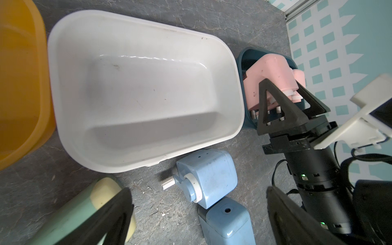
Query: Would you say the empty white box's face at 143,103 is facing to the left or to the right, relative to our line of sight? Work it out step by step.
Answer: Normal (right, down, forward): (0.50, -0.10, -0.86)
Result: Right.
